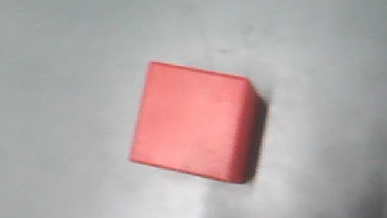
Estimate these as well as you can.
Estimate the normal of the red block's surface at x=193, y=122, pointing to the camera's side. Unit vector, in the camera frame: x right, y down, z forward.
[-0.21, -0.16, -0.97]
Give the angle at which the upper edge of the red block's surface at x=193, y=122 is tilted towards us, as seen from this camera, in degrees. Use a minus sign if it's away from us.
-8
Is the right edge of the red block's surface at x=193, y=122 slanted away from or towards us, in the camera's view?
Towards.
